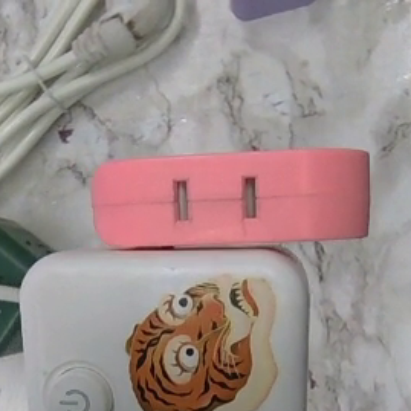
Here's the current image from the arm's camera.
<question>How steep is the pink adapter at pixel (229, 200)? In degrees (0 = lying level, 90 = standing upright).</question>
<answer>3 deg.</answer>
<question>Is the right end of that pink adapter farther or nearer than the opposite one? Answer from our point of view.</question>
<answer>Nearer.</answer>
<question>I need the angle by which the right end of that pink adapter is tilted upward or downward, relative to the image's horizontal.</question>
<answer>1 deg up.</answer>
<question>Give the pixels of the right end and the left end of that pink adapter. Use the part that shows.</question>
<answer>(369, 198) and (92, 203)</answer>
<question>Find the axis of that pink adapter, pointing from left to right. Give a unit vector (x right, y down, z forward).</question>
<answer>[0.98, -0.02, -0.20]</answer>
